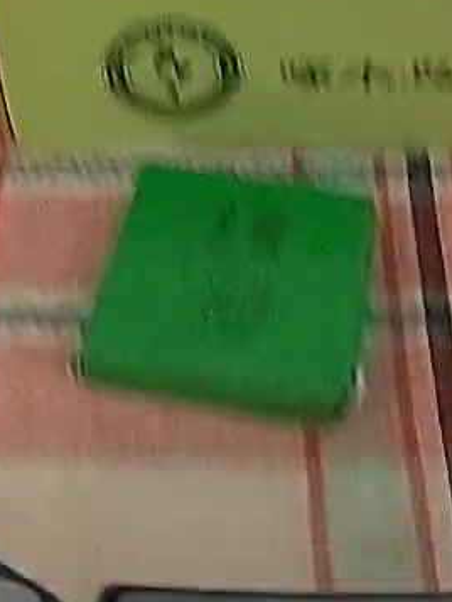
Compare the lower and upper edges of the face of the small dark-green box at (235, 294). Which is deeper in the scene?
upper
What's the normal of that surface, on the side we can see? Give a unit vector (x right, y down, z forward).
x=-0.05, y=-0.54, z=-0.84
